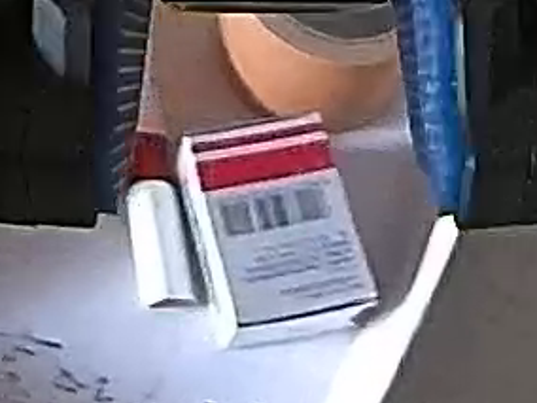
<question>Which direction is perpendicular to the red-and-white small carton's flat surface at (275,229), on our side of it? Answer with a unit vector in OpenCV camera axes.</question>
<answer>(0.14, -0.28, -0.95)</answer>
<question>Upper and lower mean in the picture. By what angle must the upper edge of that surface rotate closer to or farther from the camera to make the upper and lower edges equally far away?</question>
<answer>turn it 15 degrees closer to the camera</answer>
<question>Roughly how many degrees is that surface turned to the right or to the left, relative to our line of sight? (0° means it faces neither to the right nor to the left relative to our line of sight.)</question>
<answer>8 degrees right</answer>
